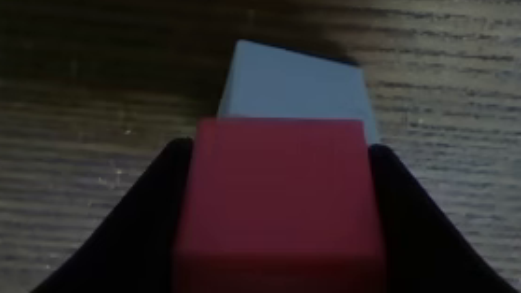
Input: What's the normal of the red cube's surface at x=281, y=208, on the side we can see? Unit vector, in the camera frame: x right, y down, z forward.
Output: (0.01, -0.79, -0.61)
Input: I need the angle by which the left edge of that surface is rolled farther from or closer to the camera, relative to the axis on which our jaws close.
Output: 2 degrees closer
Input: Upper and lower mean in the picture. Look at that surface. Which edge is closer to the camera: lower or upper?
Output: lower
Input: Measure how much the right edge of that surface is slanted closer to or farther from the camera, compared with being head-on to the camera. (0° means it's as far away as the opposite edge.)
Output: 3 degrees farther
